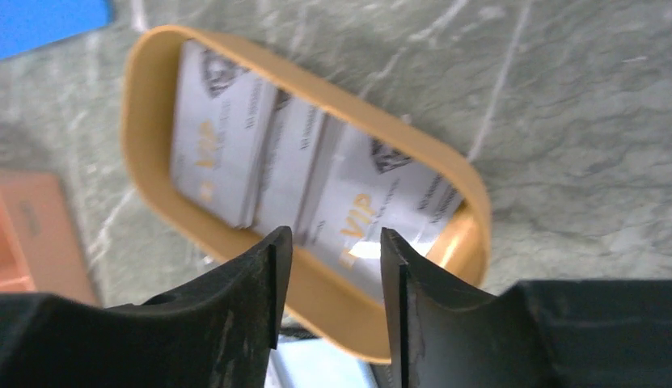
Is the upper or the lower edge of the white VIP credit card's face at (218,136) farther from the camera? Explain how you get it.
Normal (right, down, forward): x=-0.42, y=0.30, z=-0.86
Result: Lower.

